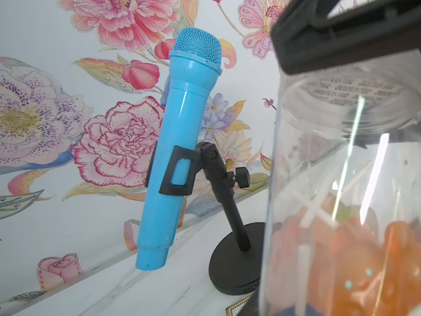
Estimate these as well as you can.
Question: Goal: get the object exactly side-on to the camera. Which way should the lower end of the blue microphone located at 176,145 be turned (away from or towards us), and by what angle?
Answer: turn it 4 degrees towards us

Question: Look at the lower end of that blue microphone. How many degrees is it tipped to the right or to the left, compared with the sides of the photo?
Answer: 13 degrees left

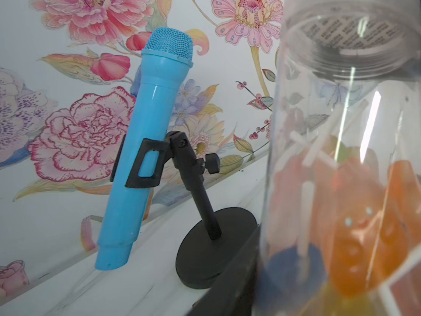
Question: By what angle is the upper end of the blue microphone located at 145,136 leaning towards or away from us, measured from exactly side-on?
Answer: 6 degrees towards

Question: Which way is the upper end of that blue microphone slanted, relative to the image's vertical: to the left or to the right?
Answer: right

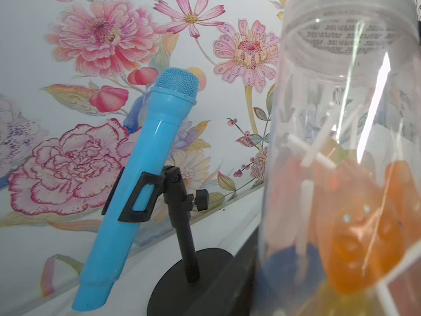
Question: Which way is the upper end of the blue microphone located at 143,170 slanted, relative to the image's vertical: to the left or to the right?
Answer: right

